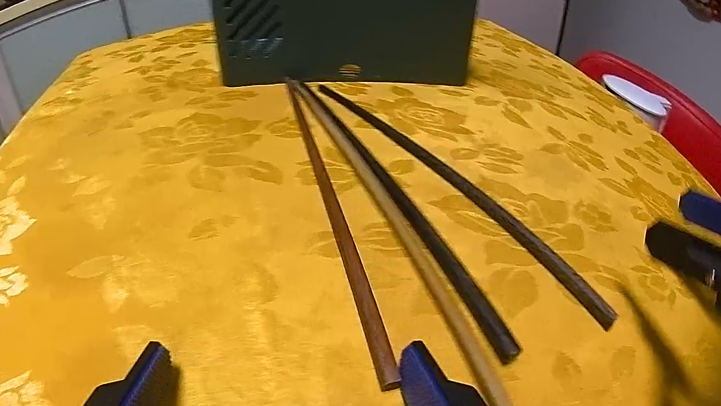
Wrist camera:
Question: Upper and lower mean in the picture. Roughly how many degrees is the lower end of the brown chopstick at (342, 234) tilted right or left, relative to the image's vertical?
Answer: right by 19 degrees

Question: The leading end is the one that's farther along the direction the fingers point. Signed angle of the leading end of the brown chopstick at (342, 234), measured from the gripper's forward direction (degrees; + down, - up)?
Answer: -31

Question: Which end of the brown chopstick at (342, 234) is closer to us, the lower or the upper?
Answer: lower

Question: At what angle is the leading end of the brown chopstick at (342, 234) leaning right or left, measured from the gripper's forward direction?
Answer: left by 8 degrees

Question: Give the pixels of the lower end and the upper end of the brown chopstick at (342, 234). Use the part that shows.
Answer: (392, 389) and (285, 81)

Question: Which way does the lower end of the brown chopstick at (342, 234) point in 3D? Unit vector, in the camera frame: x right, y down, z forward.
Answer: (0.27, 0.63, -0.73)

